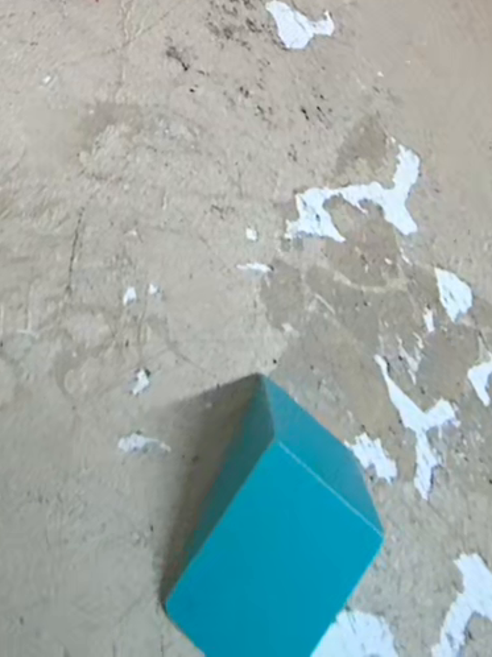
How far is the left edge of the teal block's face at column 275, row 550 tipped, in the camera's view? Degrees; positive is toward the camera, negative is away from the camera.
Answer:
6
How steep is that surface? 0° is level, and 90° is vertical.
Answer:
47°
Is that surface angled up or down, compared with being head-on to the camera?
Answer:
down
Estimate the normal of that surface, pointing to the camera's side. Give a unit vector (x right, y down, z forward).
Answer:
(0.08, 0.28, -0.96)
